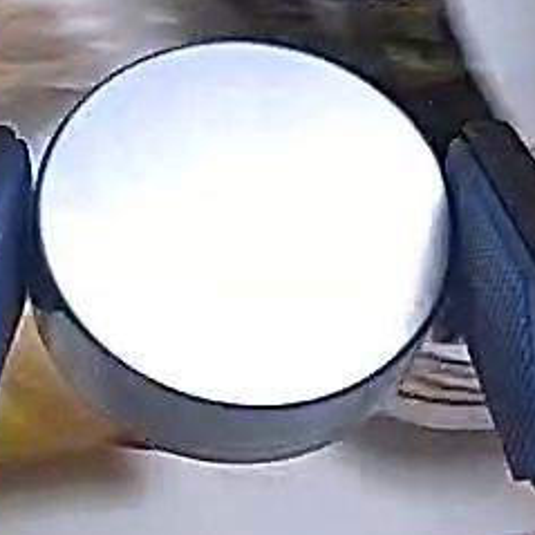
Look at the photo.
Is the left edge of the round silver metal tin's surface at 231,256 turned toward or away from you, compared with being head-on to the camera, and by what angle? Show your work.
Normal (right, down, forward): x=0.04, y=-0.38, z=-0.92
Result: 1° toward
